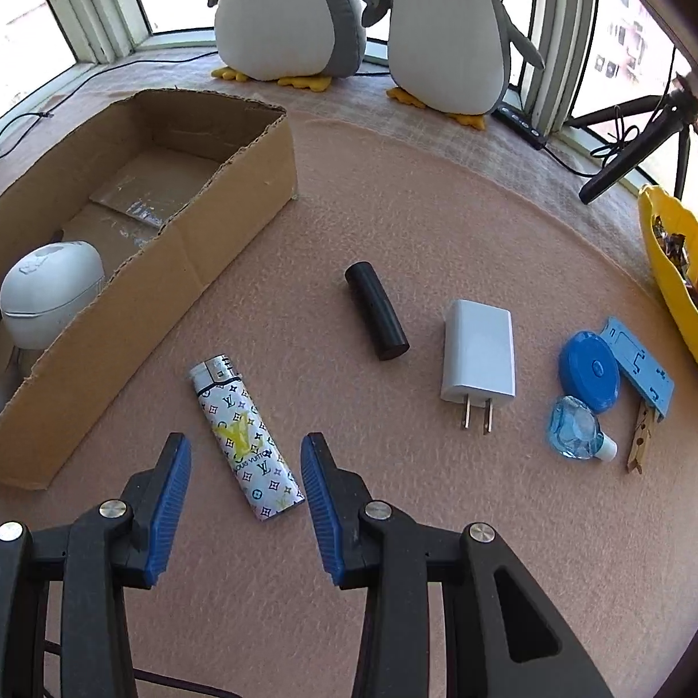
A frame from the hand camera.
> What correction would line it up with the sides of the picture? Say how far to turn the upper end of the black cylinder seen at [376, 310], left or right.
turn it 22° right
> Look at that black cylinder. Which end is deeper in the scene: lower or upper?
the upper end
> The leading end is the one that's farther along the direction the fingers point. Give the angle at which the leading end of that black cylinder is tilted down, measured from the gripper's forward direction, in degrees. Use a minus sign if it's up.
-50
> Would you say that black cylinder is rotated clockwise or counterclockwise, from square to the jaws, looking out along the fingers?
counterclockwise
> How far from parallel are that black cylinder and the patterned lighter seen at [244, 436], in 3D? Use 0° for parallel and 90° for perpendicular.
15°
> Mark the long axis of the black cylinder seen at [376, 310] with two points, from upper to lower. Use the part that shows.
[356, 263] and [395, 358]
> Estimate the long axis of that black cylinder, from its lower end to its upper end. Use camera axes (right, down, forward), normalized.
(-0.30, -0.89, 0.35)
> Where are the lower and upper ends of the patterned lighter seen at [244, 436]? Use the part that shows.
[283, 511] and [206, 360]
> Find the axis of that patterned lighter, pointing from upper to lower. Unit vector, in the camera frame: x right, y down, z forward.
(0.55, 0.78, -0.30)
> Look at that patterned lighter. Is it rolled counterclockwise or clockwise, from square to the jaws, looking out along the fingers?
counterclockwise
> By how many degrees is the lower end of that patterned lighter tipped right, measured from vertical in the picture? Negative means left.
27
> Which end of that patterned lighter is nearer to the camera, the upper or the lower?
the lower end
